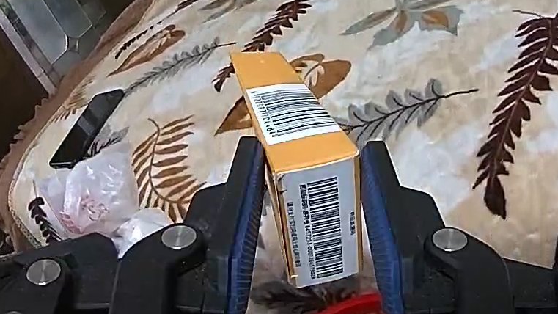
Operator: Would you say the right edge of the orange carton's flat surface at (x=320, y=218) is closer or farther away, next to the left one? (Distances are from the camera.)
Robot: farther away
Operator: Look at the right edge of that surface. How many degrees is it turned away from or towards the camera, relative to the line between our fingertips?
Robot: away by 12°
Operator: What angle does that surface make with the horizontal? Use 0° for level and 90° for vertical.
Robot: 82°
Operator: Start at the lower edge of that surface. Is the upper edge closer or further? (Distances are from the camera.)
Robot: closer
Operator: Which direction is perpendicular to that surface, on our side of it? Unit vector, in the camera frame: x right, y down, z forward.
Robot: [0.16, 0.48, -0.86]
